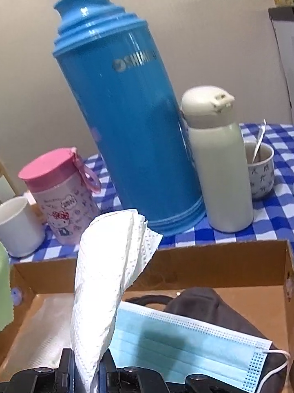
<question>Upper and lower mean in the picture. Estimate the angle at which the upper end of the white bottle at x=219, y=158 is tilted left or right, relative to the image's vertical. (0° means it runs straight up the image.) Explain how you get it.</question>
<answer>Ends: upper x=199, y=86; lower x=233, y=233
Result: 13 degrees left</answer>
